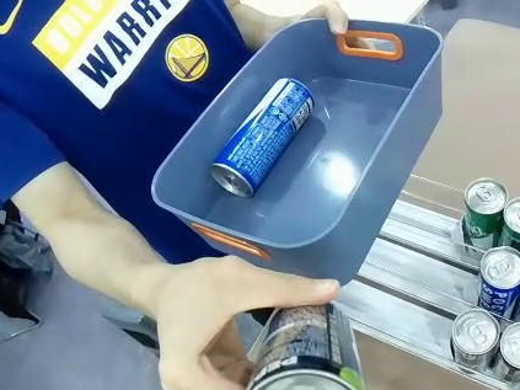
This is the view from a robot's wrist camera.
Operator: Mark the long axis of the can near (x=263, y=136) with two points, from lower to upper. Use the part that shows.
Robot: (x=227, y=190) and (x=301, y=82)
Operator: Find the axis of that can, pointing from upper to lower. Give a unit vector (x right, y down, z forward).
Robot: (-0.49, 0.81, -0.32)
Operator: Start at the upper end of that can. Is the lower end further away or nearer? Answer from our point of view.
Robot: nearer
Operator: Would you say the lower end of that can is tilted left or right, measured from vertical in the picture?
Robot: left
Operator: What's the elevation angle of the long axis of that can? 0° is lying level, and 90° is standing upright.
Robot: 1°
